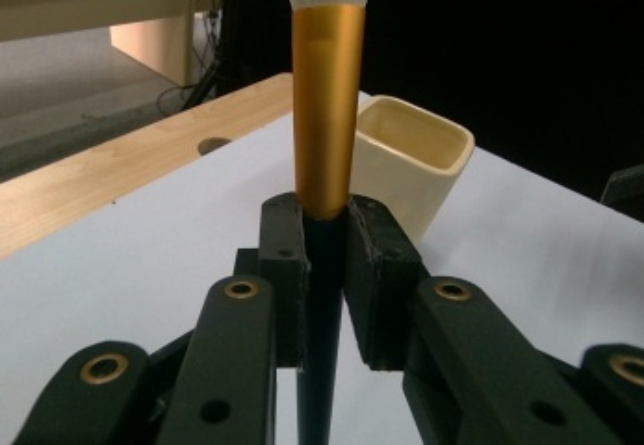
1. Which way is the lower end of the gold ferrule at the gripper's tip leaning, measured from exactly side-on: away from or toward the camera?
away
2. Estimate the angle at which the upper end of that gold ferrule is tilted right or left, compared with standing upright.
14° left
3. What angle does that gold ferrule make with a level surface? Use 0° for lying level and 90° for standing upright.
71°
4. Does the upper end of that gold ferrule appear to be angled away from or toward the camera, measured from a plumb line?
away
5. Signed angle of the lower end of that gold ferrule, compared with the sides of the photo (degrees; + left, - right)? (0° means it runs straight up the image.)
2
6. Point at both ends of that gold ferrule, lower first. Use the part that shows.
[321, 218] and [330, 4]
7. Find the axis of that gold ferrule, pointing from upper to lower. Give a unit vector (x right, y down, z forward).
[-0.04, 0.88, 0.47]
